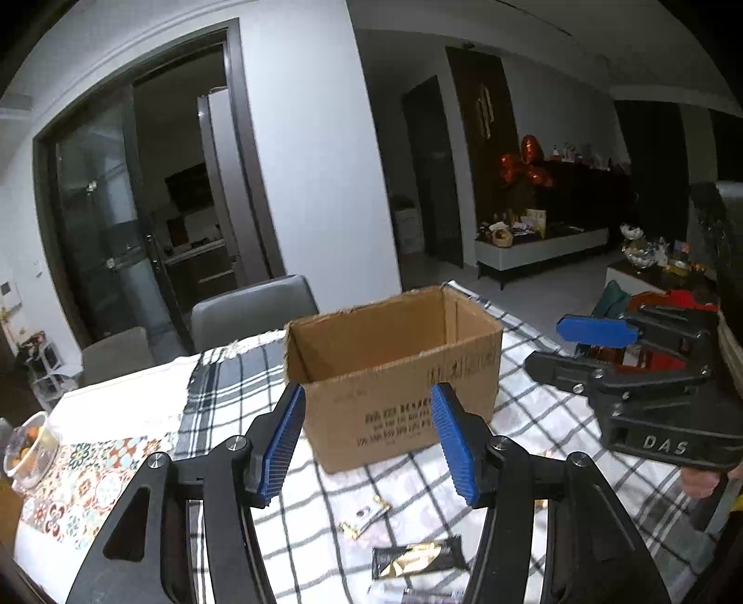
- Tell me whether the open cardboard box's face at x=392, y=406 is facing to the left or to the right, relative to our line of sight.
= right
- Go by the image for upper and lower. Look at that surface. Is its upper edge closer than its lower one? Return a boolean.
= true
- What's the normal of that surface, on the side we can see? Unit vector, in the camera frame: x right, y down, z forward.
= [0.23, 0.38, -0.90]
